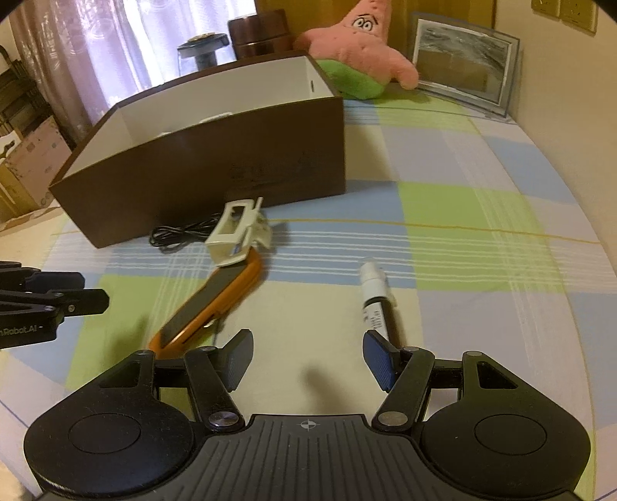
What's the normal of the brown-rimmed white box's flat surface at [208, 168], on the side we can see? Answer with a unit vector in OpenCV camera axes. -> [0.14, 0.77, -0.62]
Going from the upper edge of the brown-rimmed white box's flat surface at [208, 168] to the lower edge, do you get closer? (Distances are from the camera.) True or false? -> False.
